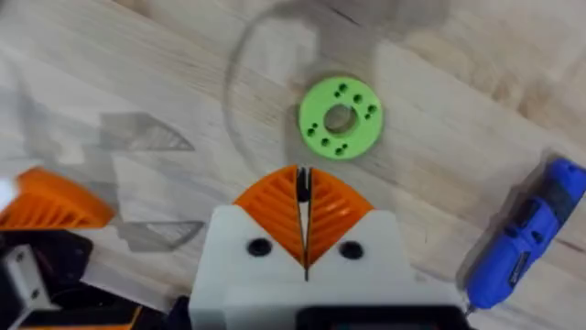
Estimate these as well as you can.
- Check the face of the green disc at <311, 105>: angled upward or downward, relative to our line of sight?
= down
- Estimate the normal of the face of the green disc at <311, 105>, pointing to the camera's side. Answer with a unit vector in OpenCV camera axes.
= x=-0.01, y=0.37, z=-0.93
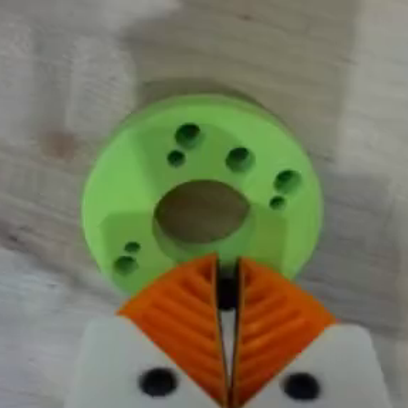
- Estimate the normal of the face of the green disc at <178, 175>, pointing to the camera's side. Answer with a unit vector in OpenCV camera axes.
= x=0.02, y=0.44, z=-0.90
